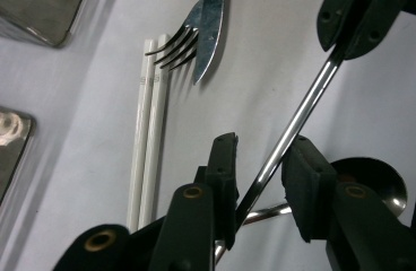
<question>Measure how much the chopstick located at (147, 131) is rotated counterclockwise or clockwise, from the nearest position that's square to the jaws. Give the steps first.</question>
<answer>Ends: upper (157, 33); lower (138, 231)
Axis, lower to upper (right, down, forward): x=0.06, y=-0.99, z=0.13
Fingers: x=0.12, y=-0.30, z=0.95
Result: 3° clockwise</answer>
